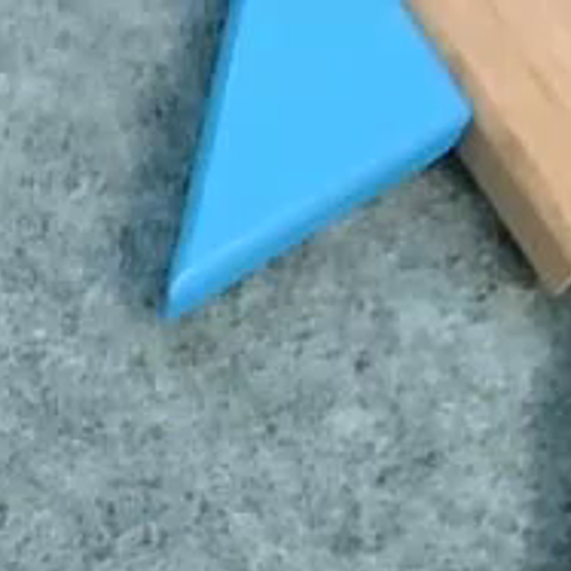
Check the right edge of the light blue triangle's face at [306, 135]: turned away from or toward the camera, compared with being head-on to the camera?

away

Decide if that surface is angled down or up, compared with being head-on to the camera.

up

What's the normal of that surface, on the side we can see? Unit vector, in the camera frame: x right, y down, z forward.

(0.17, -0.32, -0.93)

